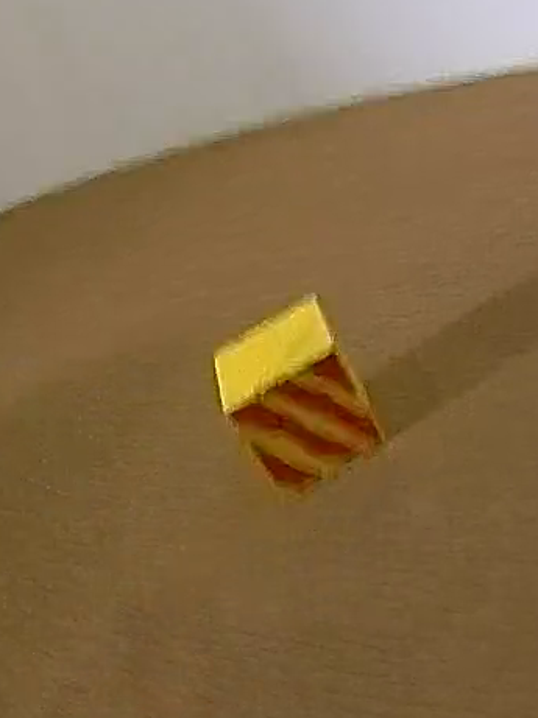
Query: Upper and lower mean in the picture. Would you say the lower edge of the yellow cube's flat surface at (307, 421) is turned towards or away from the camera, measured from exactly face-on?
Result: Away
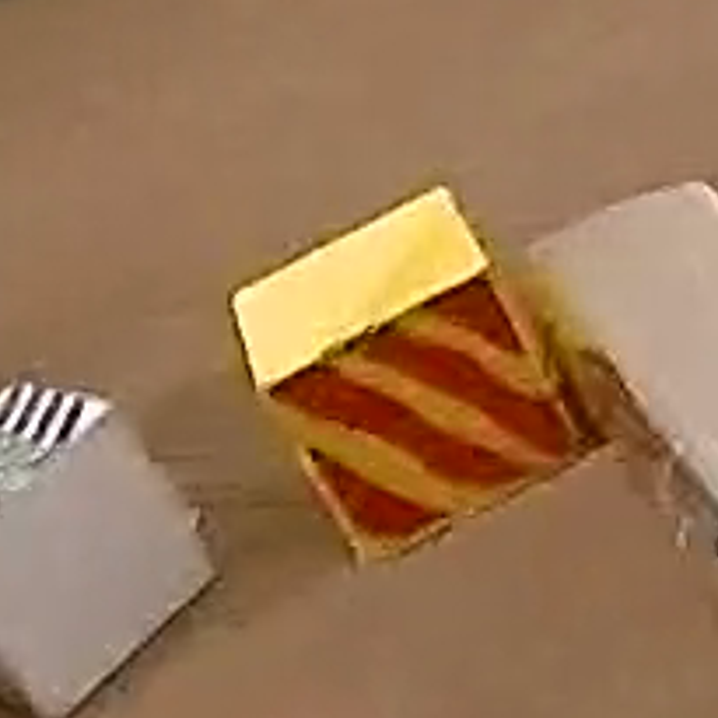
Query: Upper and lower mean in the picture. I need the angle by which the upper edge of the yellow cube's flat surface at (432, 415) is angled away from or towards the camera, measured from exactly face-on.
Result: Towards by 25°
